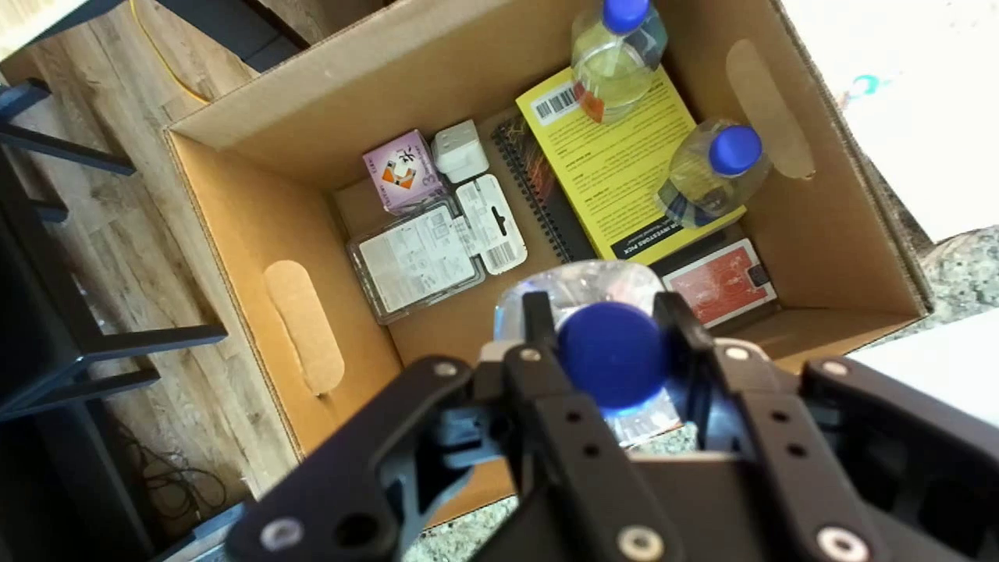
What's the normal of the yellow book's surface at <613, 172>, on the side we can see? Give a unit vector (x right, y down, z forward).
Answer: (-0.13, 0.02, -0.99)
